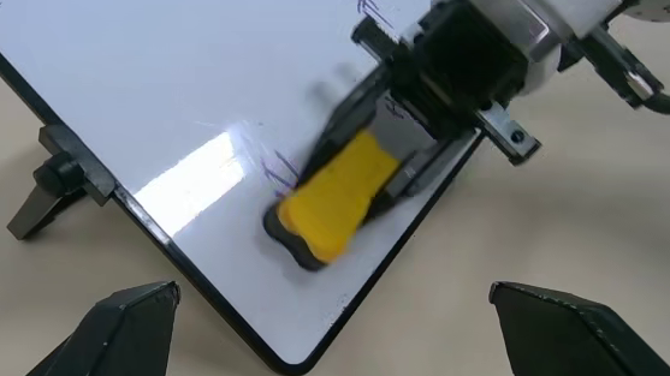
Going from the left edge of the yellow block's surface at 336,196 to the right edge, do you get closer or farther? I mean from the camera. farther
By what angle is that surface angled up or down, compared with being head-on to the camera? 25° up
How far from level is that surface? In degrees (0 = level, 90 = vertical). 28°
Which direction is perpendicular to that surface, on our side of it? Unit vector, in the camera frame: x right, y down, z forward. x=0.40, y=-0.40, z=-0.83
